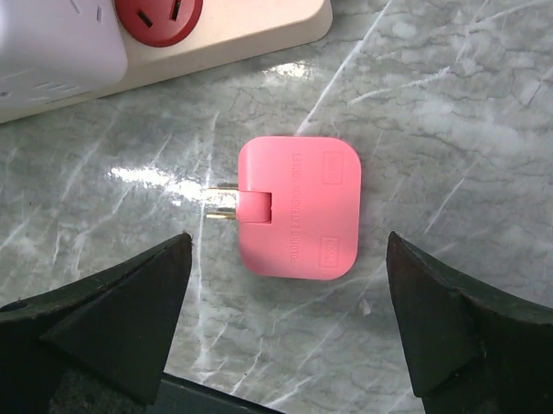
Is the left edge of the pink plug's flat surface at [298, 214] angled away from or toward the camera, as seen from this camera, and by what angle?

Away by 7 degrees

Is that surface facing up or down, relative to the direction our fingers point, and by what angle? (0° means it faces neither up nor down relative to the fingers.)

Up by 42 degrees

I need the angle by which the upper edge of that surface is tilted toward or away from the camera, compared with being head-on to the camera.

Toward by 10 degrees

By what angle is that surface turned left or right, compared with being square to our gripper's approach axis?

Left by 9 degrees

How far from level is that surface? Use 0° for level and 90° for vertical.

1 degree

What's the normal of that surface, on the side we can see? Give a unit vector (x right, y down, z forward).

(-0.19, 0.16, -0.97)

